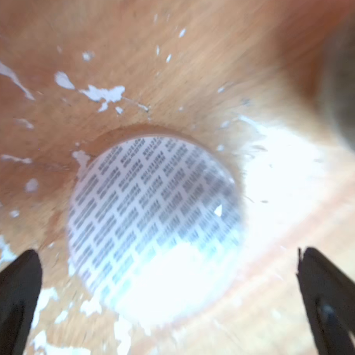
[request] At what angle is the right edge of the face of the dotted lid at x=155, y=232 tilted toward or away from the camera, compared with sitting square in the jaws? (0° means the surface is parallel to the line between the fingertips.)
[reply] Away from the camera by 3°.
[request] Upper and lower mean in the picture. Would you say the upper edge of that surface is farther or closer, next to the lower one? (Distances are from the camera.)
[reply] Closer.
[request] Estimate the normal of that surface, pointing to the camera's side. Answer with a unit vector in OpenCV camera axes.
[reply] x=0.08, y=0.27, z=-0.96
